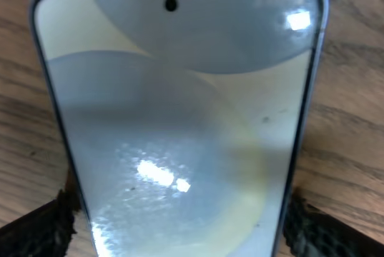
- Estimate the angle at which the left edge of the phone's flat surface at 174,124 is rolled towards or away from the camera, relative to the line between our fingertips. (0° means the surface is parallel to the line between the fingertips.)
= 3 deg away
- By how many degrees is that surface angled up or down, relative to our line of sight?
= 25 deg down
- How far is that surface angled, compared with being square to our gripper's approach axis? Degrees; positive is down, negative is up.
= -1
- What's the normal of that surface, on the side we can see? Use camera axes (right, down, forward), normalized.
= (-0.02, 0.43, -0.90)
